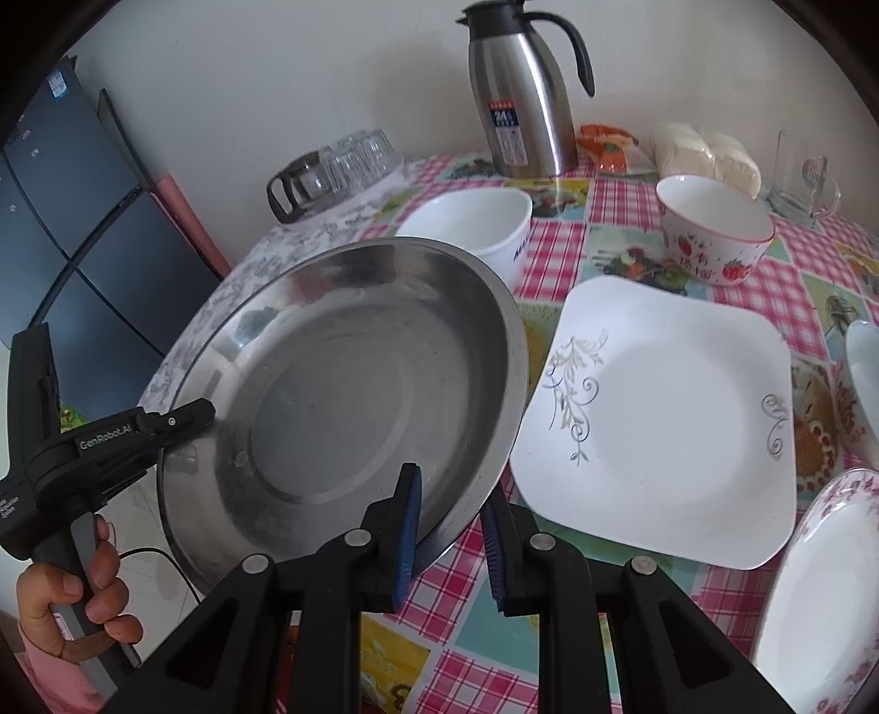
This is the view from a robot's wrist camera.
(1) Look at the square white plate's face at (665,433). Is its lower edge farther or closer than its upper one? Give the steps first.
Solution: Normal (right, down, forward): (-0.31, -0.61, -0.73)
Result: closer
